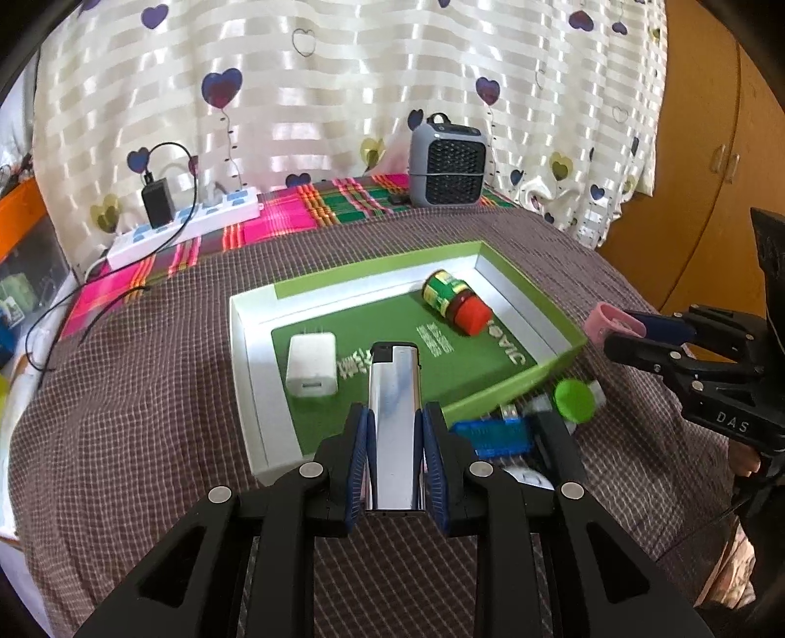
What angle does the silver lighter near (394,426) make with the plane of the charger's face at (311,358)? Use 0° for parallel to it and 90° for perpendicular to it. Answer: 5 deg.
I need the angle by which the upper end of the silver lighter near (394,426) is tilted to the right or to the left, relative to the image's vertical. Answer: 1 deg to the left.
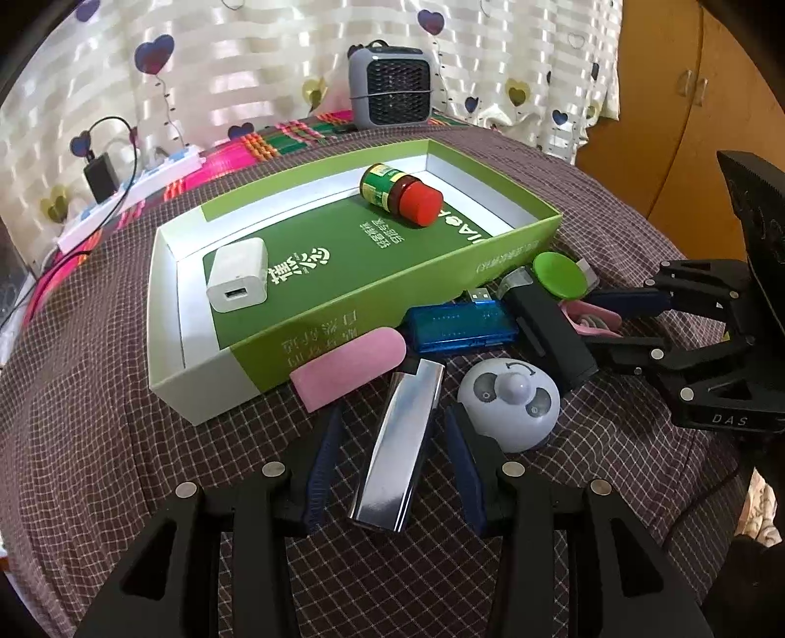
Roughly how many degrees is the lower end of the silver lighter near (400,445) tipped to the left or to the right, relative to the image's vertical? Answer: 17 deg to the left.
